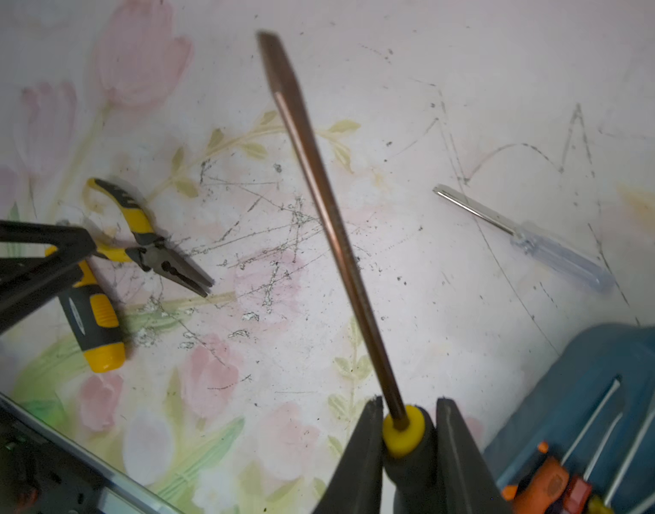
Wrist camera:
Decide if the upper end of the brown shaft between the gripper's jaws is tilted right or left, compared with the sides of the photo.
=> Left
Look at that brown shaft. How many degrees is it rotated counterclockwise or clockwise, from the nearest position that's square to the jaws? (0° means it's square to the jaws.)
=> Counterclockwise by 15 degrees
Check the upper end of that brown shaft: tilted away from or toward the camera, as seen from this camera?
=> Toward
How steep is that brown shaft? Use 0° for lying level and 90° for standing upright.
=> 24 degrees
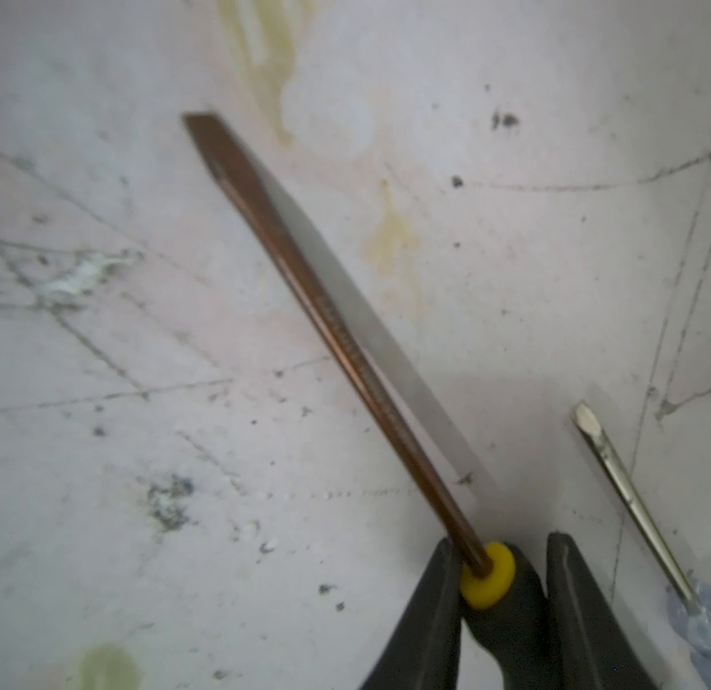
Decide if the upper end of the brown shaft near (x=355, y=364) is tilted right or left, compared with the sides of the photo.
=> Left
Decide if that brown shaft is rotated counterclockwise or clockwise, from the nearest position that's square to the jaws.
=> Counterclockwise
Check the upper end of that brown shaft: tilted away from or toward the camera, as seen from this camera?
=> Toward
